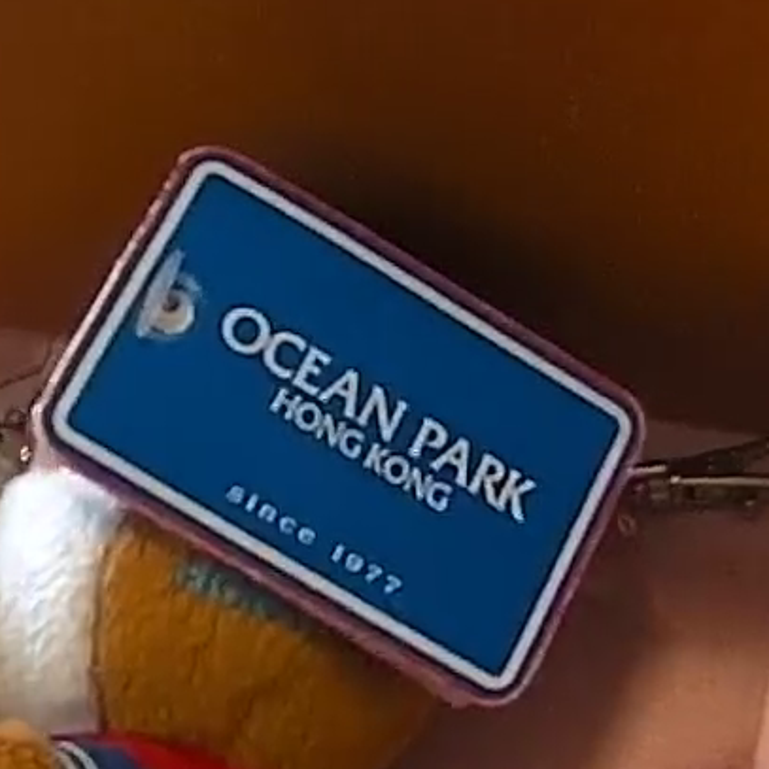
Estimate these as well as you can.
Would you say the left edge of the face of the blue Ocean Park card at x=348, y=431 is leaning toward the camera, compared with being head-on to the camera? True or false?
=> true
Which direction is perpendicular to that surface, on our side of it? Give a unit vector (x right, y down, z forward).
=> x=0.36, y=-0.14, z=-0.92
